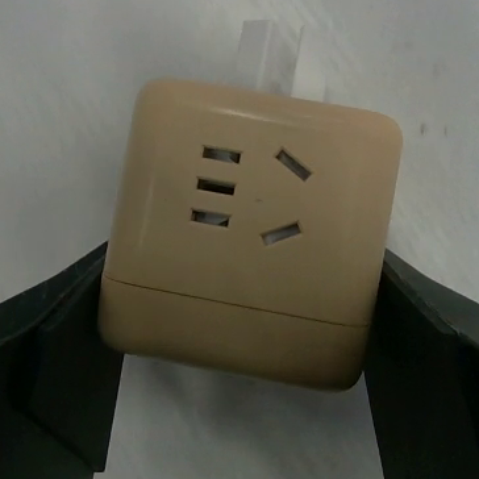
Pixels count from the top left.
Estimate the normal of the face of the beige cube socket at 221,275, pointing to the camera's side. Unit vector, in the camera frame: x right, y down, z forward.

[-0.03, 0.04, -1.00]

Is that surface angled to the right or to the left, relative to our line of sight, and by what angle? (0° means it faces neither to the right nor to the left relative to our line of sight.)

3 degrees to the left

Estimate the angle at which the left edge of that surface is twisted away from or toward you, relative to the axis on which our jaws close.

1 degree away from me

